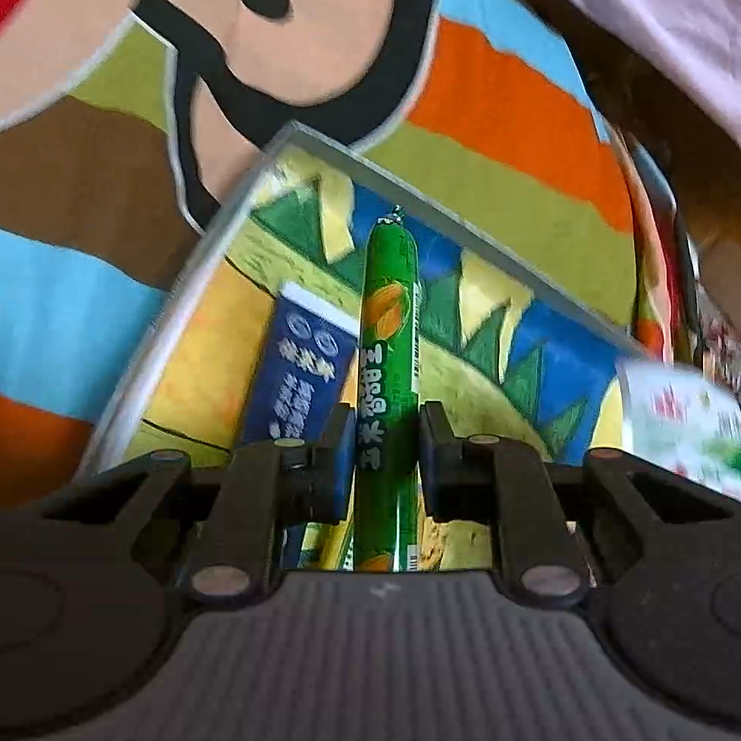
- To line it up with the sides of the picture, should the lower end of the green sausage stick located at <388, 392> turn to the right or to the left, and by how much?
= 0°.
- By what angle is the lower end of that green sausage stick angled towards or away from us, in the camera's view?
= 21° towards.
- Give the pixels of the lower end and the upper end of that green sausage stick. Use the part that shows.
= <387, 572> and <389, 211>
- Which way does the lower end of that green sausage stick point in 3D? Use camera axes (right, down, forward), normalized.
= (-0.02, 0.94, -0.35)
